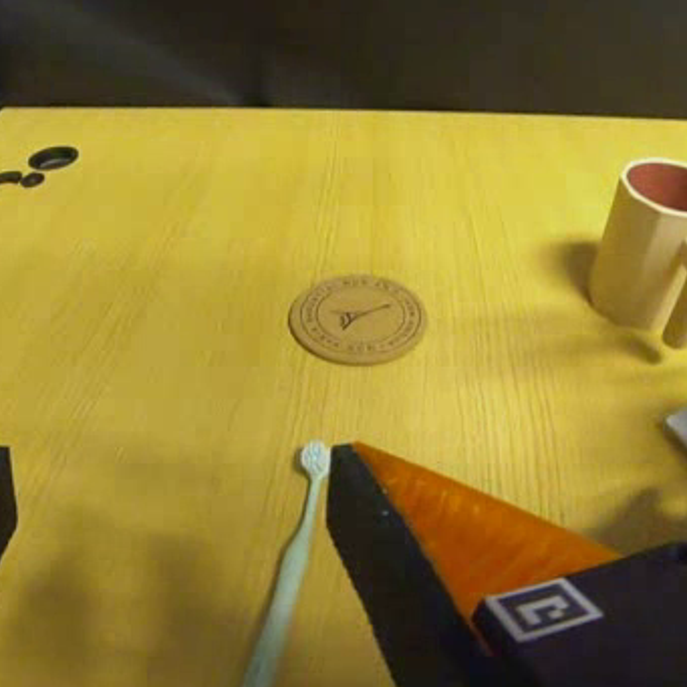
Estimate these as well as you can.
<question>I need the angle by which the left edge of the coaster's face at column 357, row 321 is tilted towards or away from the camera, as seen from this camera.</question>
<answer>7 degrees towards the camera</answer>
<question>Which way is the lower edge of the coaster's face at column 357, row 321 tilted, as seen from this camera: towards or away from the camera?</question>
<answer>towards the camera</answer>
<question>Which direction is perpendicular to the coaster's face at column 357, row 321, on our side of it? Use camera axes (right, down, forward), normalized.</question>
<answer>[0.07, -0.68, -0.73]</answer>
